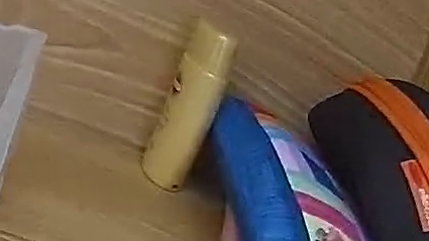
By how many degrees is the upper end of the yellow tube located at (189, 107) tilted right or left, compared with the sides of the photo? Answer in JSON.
{"direction": "right", "degrees": 21}

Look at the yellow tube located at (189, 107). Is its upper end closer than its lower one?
Yep

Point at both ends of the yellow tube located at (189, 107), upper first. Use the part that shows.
(219, 27) and (156, 187)

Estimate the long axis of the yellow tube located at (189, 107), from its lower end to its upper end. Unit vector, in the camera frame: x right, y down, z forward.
x=0.43, y=-0.87, z=-0.25

